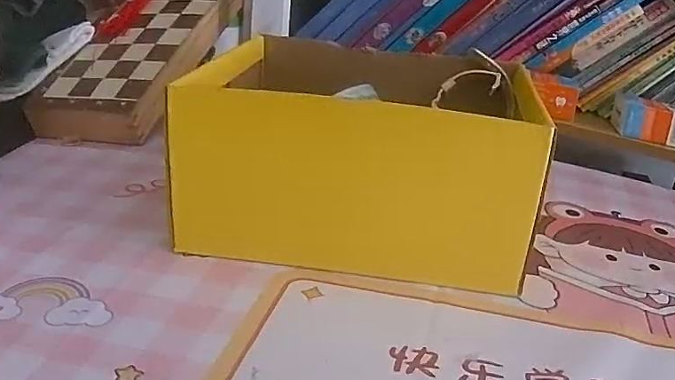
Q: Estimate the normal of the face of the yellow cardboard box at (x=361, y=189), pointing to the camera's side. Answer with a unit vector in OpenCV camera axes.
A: x=-0.16, y=0.39, z=-0.91
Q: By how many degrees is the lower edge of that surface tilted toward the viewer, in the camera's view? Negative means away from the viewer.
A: -23
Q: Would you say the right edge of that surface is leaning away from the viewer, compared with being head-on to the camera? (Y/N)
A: N
